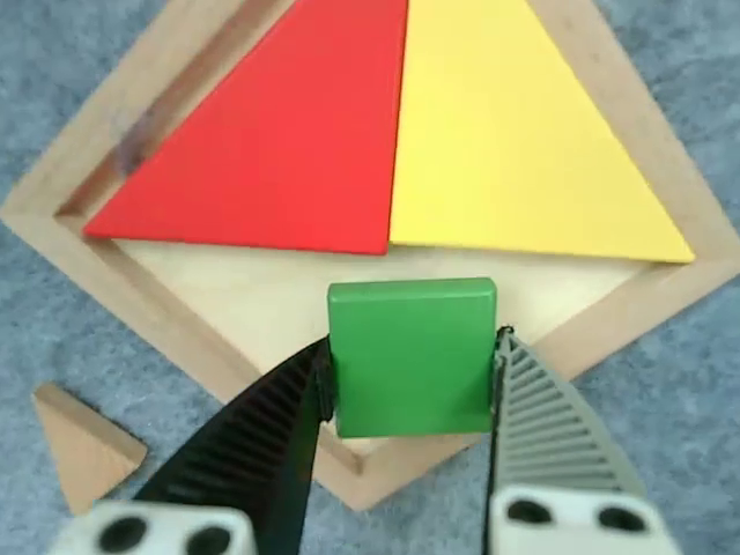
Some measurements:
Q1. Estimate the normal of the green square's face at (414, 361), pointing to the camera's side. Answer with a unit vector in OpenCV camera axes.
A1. x=-0.05, y=0.39, z=-0.92

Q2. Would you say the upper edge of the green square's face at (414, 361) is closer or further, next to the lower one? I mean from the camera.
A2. closer

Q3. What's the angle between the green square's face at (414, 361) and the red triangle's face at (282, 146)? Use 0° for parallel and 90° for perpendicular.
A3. 3°

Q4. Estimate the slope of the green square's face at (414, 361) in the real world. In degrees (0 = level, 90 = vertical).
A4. 5°

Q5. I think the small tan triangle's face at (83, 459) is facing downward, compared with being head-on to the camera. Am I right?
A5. yes

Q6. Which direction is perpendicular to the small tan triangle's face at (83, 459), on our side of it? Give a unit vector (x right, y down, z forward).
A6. x=-0.02, y=0.45, z=-0.89

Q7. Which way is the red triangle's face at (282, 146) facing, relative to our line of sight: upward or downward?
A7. downward

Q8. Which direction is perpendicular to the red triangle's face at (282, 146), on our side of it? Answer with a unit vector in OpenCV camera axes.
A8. x=-0.03, y=0.43, z=-0.90

